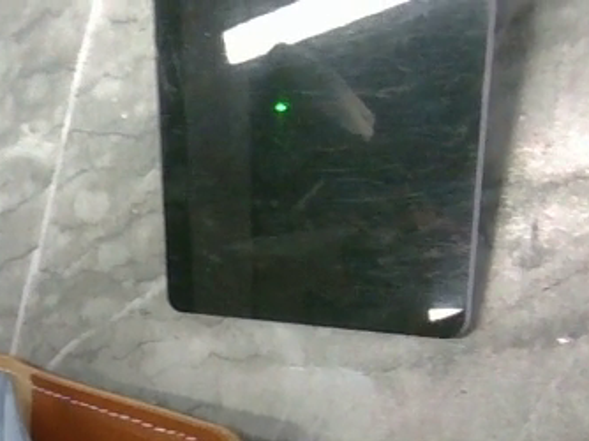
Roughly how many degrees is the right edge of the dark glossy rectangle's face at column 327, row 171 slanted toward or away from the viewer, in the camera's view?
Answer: 29° toward
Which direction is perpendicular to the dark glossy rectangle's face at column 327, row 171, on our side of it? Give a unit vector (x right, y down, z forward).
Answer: x=-0.51, y=0.07, z=-0.86
